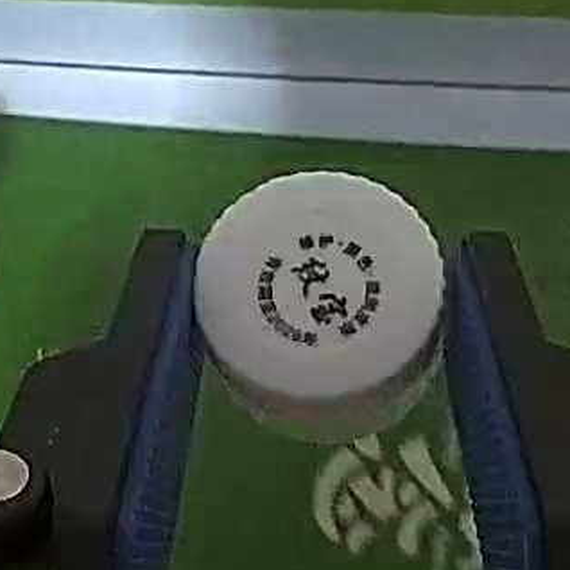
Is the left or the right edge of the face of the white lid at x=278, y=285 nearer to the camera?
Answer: the right edge
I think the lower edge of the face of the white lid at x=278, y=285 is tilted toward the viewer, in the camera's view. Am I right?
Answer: yes
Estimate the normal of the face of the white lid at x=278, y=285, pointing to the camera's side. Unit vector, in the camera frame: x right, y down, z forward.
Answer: x=-0.14, y=-0.27, z=-0.95
